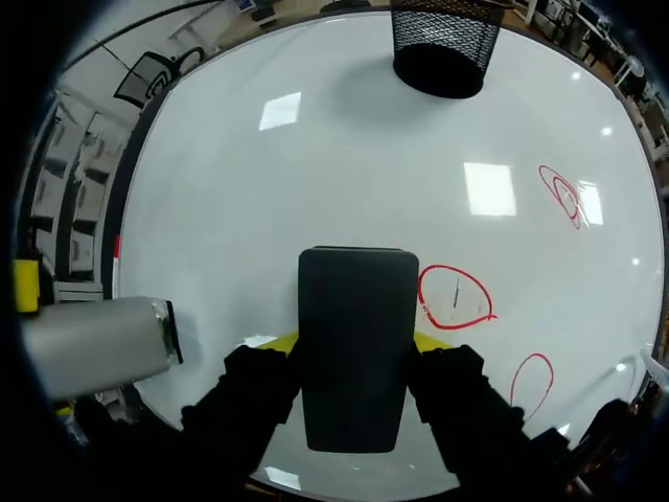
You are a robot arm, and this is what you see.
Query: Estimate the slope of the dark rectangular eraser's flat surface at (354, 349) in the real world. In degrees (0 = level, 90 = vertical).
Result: 9°
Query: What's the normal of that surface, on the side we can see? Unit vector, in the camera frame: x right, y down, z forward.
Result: (-0.09, -0.05, -0.99)
